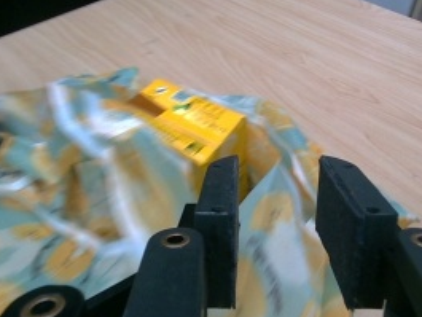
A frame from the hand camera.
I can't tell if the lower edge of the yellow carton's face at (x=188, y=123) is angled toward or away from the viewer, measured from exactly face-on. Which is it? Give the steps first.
Normal (right, down, forward): x=-0.13, y=-0.61, z=-0.78
Result: toward
